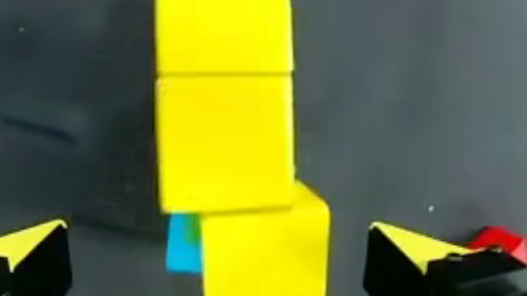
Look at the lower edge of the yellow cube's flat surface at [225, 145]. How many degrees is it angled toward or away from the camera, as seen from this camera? 7 deg away.
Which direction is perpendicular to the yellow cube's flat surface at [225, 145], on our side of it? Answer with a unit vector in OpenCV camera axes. (0.19, 0.12, -0.97)
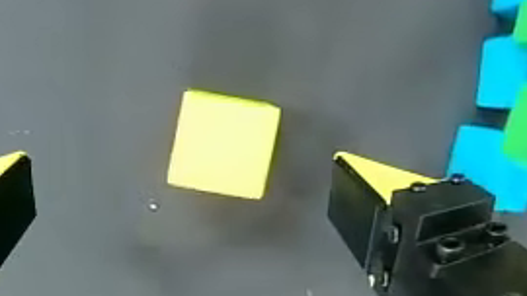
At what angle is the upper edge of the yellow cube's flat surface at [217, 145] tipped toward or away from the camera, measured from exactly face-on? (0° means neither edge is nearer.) 9 deg toward.
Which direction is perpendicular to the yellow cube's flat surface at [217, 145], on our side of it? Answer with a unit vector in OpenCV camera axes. (0.10, 0.16, -0.98)
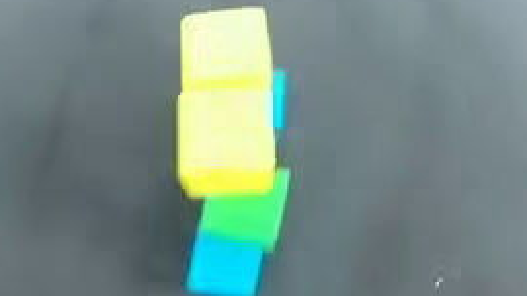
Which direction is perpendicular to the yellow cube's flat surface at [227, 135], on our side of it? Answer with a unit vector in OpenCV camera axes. (0.04, -0.34, -0.94)
